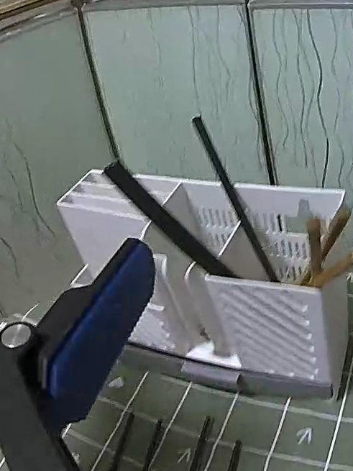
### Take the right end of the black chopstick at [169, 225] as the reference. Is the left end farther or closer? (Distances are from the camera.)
Closer

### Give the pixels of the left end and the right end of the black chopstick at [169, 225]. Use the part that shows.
[108, 165] and [233, 282]

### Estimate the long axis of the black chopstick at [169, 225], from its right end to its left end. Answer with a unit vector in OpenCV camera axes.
[-0.69, -0.63, -0.35]

